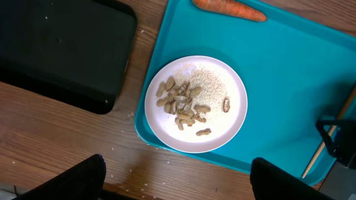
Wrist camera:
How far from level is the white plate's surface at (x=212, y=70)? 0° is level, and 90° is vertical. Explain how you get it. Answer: Normal (right, down, forward): [-0.03, 0.30, -0.95]
Up: [-0.01, 0.28, -0.96]
Result: 2°.
